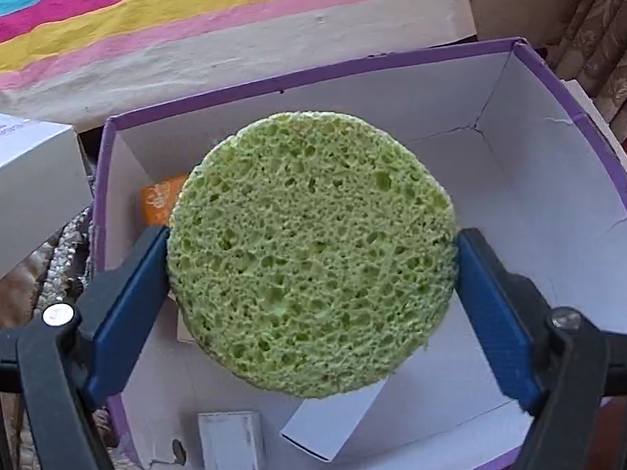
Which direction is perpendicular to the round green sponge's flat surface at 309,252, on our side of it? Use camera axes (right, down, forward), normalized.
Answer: [0.02, -0.08, -1.00]
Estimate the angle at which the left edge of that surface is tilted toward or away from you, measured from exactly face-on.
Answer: Toward by 1°
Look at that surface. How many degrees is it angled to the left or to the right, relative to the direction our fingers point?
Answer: Right by 2°
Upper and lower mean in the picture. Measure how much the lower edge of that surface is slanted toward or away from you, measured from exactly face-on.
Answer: Toward by 2°
